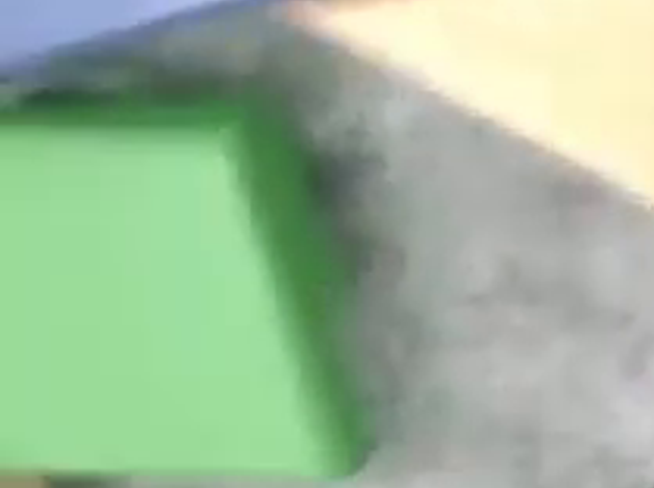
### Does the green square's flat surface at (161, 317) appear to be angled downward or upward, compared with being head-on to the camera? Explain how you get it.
Normal (right, down, forward): x=-0.44, y=0.46, z=-0.77
Result: Downward

